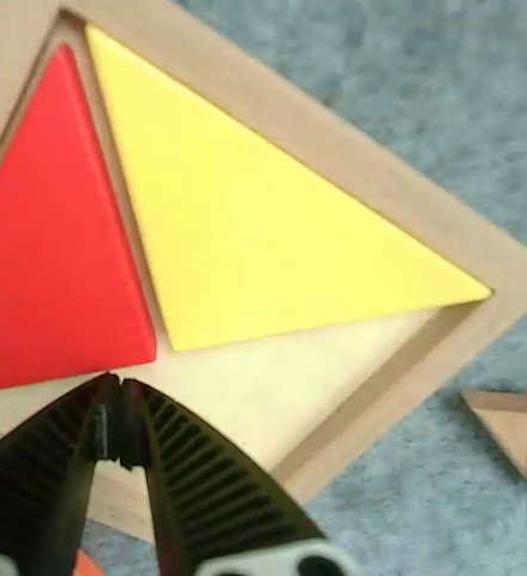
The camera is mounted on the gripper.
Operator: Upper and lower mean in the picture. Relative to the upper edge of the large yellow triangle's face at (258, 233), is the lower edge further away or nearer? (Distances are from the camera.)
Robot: further away
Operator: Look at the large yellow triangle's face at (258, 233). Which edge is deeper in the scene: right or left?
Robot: right
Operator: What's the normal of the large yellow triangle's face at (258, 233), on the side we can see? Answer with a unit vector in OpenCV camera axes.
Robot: x=0.14, y=0.48, z=-0.86
